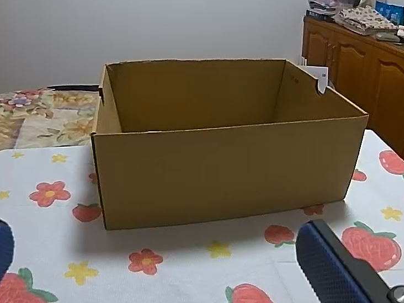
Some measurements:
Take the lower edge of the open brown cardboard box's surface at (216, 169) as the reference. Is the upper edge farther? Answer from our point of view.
no
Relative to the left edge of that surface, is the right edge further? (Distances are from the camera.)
yes
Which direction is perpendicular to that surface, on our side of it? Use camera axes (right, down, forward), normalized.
(0.21, 0.54, -0.81)
